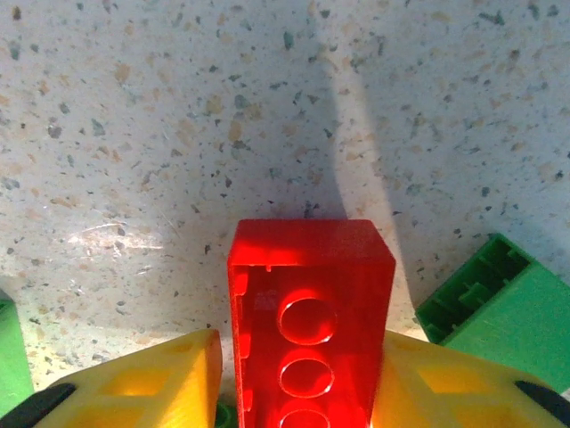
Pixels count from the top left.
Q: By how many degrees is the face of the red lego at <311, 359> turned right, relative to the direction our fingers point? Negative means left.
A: 1
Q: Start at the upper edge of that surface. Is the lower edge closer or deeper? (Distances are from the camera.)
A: Deeper
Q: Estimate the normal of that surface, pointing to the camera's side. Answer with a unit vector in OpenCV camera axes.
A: [0.01, 0.35, -0.94]
